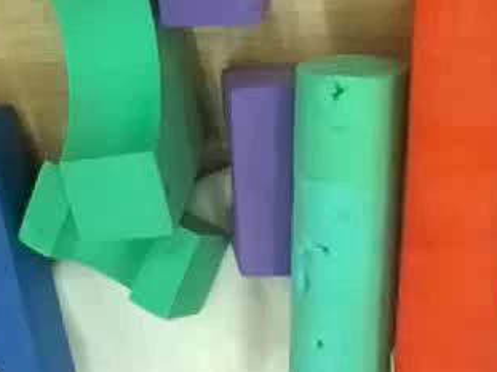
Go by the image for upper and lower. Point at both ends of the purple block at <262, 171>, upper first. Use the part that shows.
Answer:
<259, 66> and <265, 275>
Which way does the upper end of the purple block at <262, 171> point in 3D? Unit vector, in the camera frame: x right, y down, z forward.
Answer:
(-0.03, -0.93, -0.37)
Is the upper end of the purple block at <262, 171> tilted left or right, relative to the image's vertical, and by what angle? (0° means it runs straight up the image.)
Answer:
left by 2°
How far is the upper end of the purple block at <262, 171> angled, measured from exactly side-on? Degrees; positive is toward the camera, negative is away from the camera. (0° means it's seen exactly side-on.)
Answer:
21
